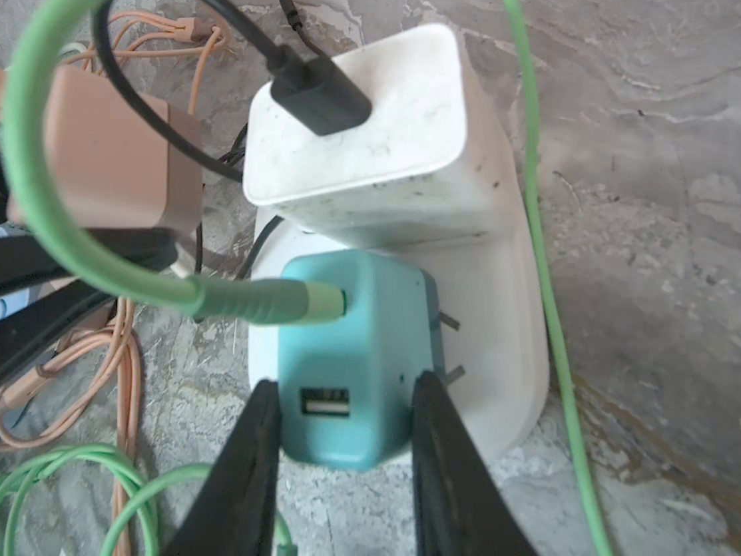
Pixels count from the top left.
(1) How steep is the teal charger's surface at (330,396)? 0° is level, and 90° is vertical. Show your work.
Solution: Normal (right, down, forward): (-0.32, -0.05, -0.95)
Up: (-0.45, -0.12, -0.88)
Result: 10 deg.
